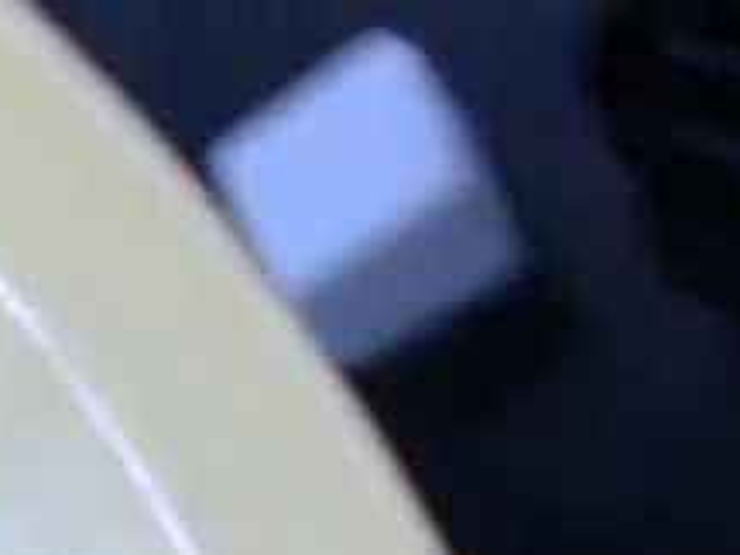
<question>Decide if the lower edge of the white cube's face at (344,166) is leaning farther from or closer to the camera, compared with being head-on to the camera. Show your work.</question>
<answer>Normal (right, down, forward): [-0.42, -0.37, -0.83]
Result: closer to the camera</answer>
